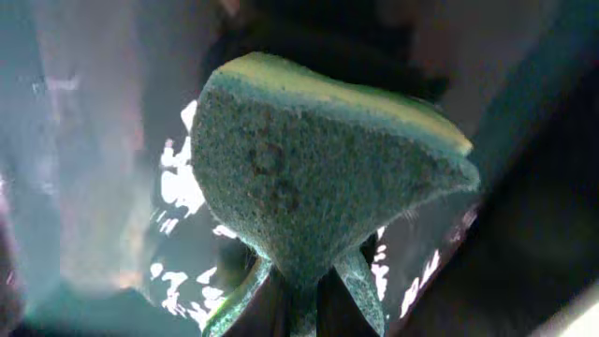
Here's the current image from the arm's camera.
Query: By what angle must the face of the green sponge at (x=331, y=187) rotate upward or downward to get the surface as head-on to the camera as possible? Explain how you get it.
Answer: Normal (right, down, forward): [-0.07, 0.22, -0.97]
Result: turn it 16° up
